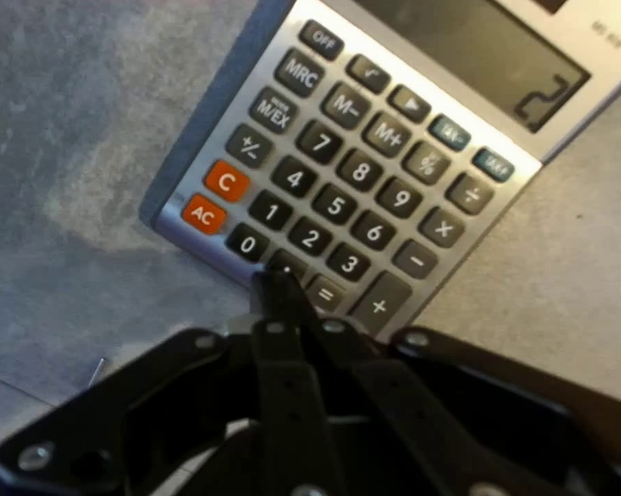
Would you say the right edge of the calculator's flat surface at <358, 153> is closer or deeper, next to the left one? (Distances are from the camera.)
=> deeper
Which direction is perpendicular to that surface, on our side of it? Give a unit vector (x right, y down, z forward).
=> x=0.20, y=0.25, z=-0.95
